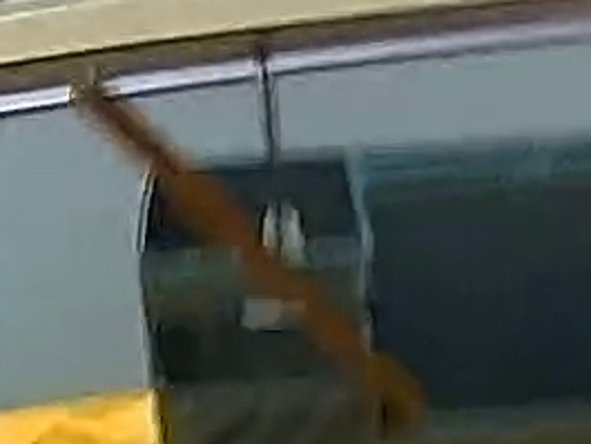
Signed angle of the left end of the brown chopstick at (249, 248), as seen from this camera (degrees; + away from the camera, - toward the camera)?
-34
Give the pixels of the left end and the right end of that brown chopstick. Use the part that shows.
(78, 79) and (419, 419)
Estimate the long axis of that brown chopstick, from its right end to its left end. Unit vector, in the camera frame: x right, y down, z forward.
(-0.58, -0.61, -0.55)
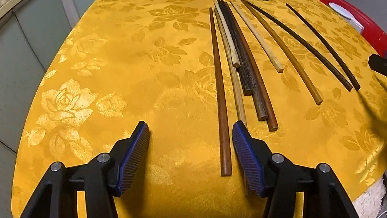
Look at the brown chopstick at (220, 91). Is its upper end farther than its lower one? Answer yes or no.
Yes
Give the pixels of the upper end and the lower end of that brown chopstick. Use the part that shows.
(209, 7) and (226, 176)
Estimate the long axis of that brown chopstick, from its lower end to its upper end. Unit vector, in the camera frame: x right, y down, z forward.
(0.03, -0.83, 0.56)
